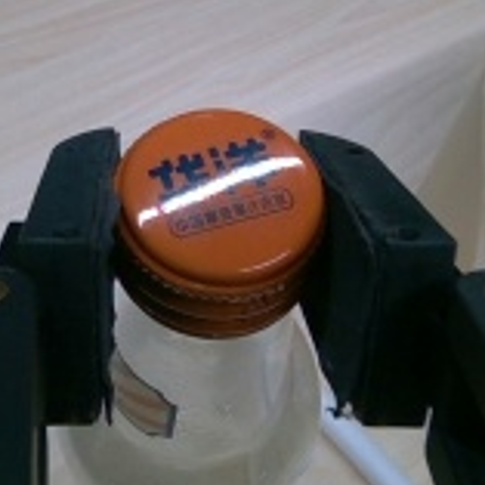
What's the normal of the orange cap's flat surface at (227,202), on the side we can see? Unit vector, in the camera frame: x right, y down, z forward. (0.07, -0.53, -0.84)
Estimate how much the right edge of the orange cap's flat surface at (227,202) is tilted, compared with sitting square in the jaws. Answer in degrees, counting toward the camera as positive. 2
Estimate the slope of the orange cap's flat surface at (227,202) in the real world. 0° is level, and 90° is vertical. 7°
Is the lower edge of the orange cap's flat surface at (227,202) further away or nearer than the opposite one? nearer
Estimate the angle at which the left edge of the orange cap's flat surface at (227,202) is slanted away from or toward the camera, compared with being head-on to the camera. toward by 3°
